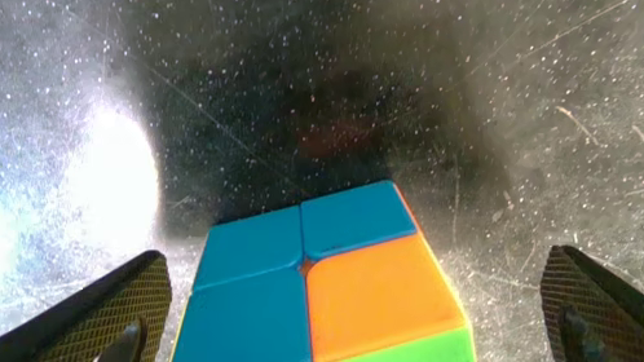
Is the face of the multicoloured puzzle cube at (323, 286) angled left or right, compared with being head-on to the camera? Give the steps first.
Normal (right, down, forward): (-0.26, -0.85, -0.46)
Result: left

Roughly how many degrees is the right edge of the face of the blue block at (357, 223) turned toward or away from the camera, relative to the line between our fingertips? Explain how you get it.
Normal (right, down, forward): (-0.25, -0.86, -0.45)
Line between the fingertips: (1.00, 0.03, -0.02)
Result: 15° toward

